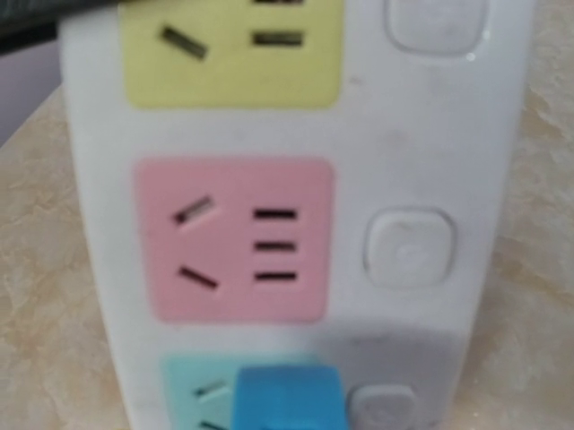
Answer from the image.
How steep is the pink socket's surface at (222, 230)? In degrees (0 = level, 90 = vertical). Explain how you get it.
Normal (right, down, forward): [0.02, 0.39, -0.92]
Up: [-0.27, -0.48, -0.84]
Result: 55 degrees
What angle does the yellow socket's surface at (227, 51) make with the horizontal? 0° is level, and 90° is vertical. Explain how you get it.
Normal (right, down, forward): [0.03, 0.42, -0.91]
Up: [-0.27, -0.48, -0.84]
Result: 56 degrees
